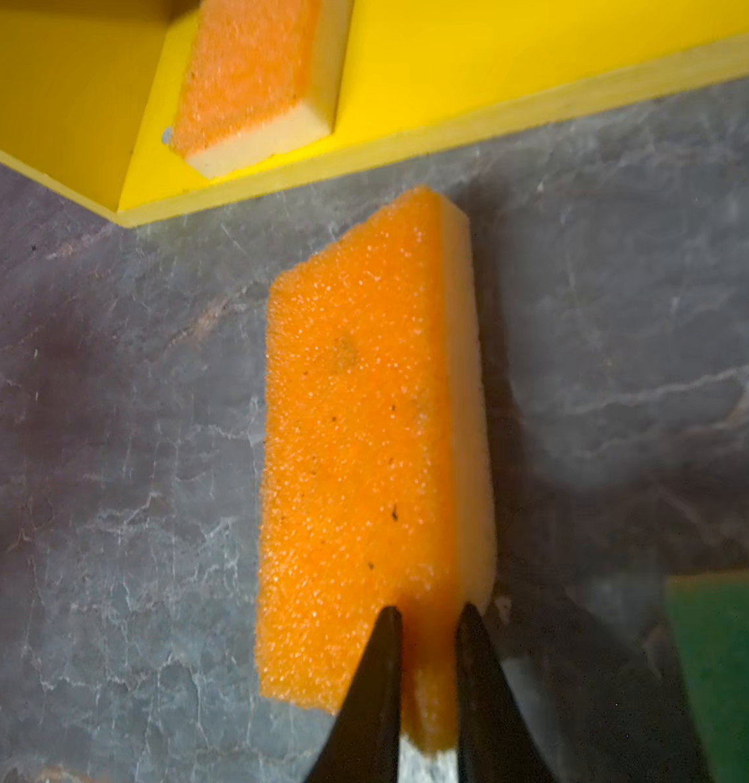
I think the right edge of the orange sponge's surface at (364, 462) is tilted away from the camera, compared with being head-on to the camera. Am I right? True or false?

false

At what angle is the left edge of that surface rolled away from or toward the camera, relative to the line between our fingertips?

36° away from the camera

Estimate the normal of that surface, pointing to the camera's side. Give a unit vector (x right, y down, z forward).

[-0.66, -0.18, -0.73]

